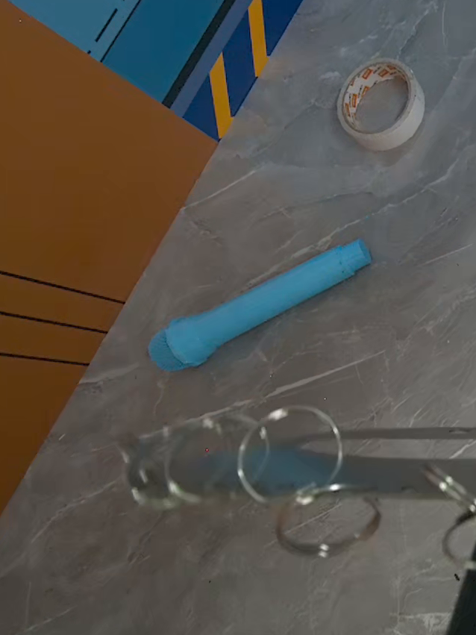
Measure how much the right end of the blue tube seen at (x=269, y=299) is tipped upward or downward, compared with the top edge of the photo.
28° up.
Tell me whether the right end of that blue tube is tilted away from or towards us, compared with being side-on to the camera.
Towards.
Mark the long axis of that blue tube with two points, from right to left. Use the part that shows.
(x=366, y=247) and (x=153, y=361)
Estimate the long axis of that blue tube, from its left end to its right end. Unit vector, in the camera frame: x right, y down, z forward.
(0.77, -0.42, -0.48)
